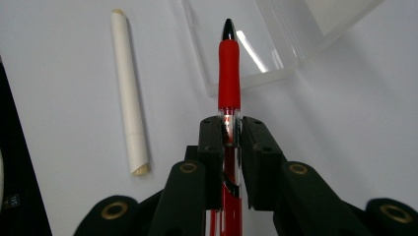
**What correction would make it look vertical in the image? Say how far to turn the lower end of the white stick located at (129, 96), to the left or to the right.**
Turn it 8° to the left.

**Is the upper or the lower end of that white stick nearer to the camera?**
The lower end.

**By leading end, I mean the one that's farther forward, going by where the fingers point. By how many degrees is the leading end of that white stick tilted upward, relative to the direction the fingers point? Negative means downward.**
53

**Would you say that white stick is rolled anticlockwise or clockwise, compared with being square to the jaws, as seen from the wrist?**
Anticlockwise.

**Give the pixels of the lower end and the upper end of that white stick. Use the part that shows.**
(140, 175) and (117, 9)

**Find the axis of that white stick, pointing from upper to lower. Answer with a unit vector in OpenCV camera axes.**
(0.24, 0.92, -0.31)

